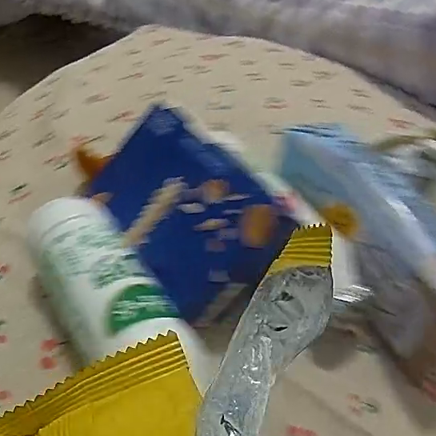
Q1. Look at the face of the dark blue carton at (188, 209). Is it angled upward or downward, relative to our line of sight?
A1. Upward

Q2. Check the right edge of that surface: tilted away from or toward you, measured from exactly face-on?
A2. Toward me

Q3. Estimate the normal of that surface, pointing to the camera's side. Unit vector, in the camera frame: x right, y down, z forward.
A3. [-0.54, -0.30, -0.79]

